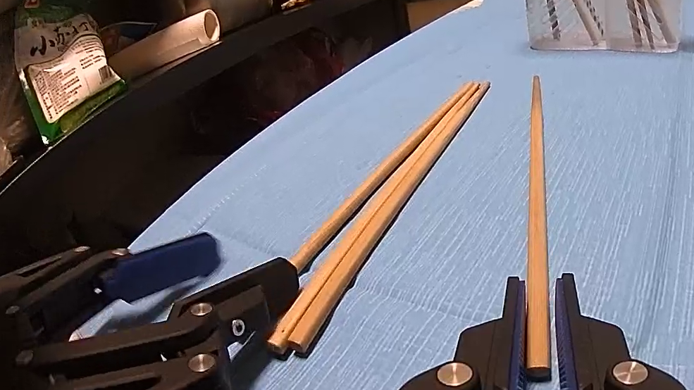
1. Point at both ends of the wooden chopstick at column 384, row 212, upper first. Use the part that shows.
column 486, row 81 and column 292, row 347
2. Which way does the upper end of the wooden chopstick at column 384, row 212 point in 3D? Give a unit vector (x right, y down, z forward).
[0.50, -0.55, 0.67]
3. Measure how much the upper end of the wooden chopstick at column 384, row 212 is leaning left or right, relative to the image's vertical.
Right by 36 degrees.
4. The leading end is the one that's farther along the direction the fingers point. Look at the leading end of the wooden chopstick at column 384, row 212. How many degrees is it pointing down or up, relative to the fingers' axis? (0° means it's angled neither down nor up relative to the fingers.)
Up by 18 degrees.
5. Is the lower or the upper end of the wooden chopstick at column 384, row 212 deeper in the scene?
Upper.
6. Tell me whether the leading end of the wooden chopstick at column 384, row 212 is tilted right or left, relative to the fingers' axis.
Right.
